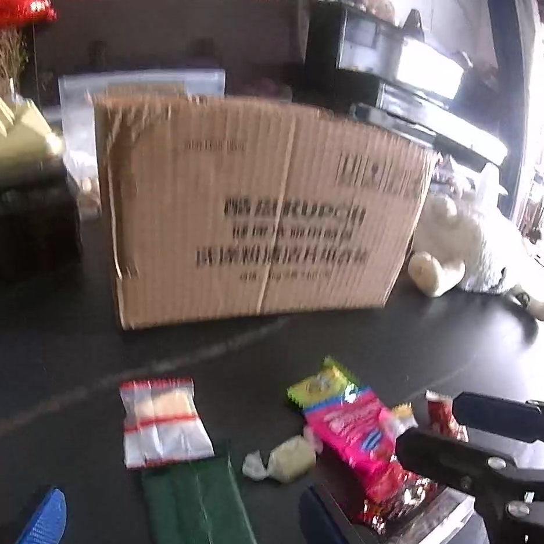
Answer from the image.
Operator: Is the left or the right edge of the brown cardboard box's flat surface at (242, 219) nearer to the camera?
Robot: left
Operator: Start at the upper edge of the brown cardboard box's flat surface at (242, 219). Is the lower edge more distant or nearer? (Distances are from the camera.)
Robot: more distant
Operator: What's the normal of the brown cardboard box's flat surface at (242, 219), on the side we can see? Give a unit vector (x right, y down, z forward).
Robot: [0.39, 0.53, -0.75]
